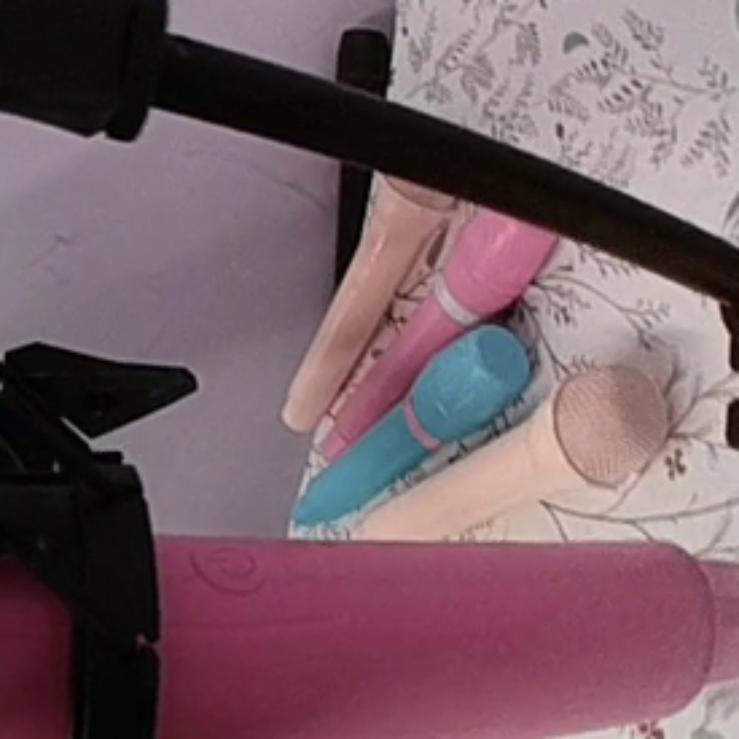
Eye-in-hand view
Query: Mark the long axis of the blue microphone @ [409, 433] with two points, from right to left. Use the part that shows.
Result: [518, 340] and [296, 522]
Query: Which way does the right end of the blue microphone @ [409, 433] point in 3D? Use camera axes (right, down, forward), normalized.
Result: x=0.45, y=-0.45, z=-0.77
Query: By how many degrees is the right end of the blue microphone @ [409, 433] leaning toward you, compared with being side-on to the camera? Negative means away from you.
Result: 53
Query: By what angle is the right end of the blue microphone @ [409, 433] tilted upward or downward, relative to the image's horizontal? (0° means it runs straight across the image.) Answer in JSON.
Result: {"direction": "up", "degrees": 39}
